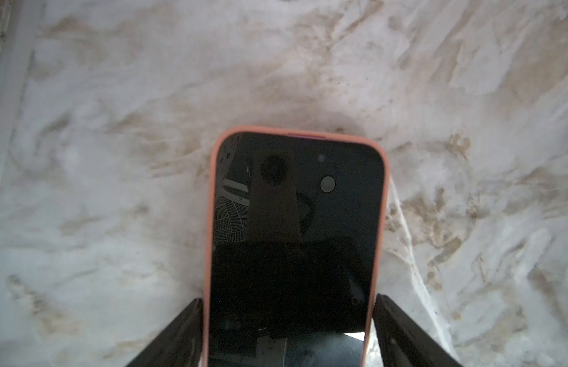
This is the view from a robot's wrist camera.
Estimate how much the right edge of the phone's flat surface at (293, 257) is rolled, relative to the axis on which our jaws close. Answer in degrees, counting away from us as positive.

3

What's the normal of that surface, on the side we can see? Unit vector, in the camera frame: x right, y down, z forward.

x=0.04, y=0.03, z=-1.00

